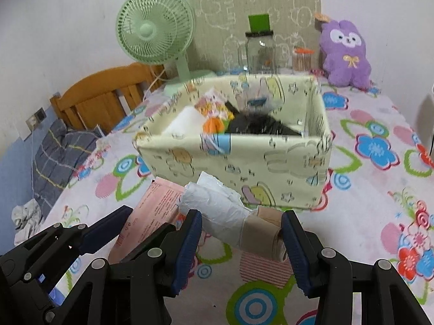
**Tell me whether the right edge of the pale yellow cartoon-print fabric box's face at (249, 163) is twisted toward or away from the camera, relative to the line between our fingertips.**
Toward.

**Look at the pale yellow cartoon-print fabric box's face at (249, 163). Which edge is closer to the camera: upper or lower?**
Upper.

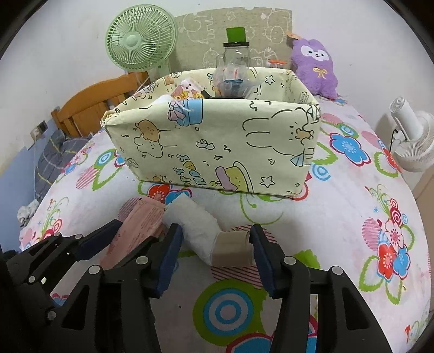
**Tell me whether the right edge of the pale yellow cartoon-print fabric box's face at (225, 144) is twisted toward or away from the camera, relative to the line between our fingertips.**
Toward.

